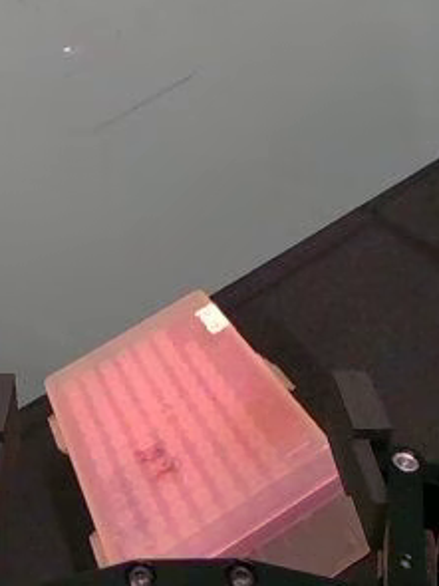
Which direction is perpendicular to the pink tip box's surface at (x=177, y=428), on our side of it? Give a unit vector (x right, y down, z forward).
[-0.30, -0.75, -0.59]
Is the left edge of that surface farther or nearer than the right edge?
farther
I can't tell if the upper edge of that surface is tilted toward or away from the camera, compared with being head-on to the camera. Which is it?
away from the camera
